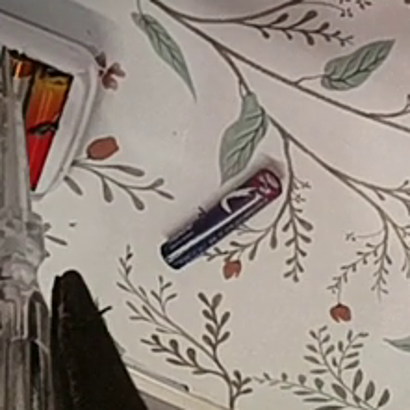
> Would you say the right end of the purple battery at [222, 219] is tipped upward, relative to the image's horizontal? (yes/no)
Yes
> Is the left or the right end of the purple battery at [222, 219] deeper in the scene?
The left end
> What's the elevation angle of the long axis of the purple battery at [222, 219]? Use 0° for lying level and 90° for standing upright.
1°
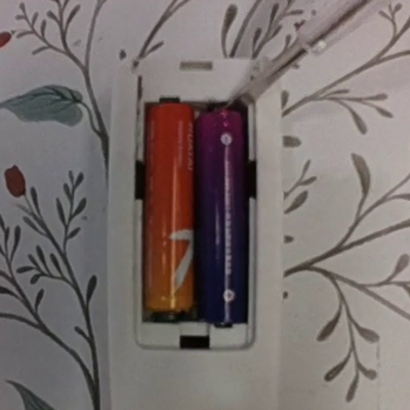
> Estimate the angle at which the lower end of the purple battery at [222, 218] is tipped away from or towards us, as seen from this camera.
4° towards us
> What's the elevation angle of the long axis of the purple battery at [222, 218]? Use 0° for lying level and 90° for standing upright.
1°
